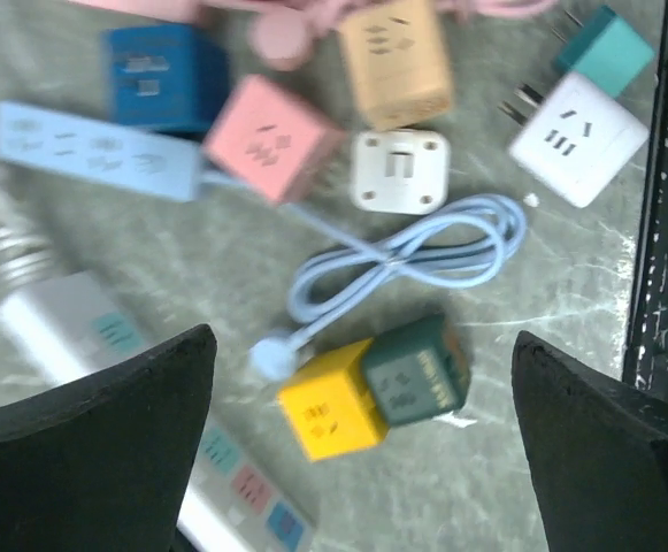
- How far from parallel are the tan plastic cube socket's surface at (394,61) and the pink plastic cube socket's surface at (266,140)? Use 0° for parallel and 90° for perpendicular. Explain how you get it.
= Normal (right, down, forward): (-0.29, 0.09, -0.95)
Other normal: (-0.27, 0.19, -0.94)
Result: 6 degrees
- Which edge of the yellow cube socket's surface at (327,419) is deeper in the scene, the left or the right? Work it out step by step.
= Normal (right, down, forward): (-0.39, 0.27, -0.88)
Result: left
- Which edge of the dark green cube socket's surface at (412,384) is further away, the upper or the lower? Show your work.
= Normal (right, down, forward): (-0.36, 0.24, -0.90)
Result: lower
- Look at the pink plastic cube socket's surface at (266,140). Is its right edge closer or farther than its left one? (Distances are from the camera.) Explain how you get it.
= Normal (right, down, forward): (-0.27, 0.19, -0.94)
Result: closer
